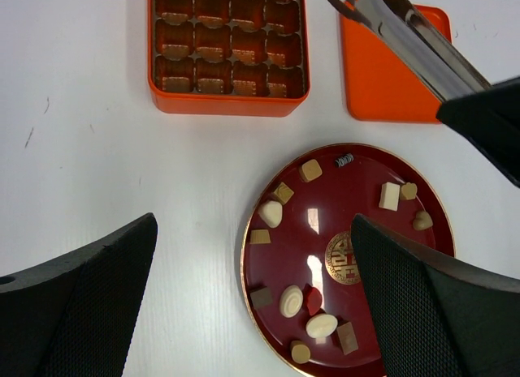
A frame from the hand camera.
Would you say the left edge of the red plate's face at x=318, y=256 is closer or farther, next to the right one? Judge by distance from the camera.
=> closer
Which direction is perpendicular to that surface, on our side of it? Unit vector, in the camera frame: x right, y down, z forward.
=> x=0.24, y=-0.10, z=-0.97
